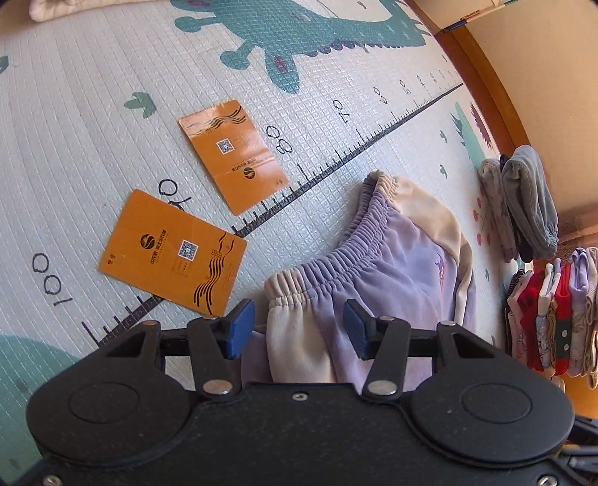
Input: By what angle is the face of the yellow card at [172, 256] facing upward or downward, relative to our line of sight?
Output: Up by 7 degrees
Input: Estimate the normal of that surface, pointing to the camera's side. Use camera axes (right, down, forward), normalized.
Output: x=0.54, y=-0.16, z=-0.82
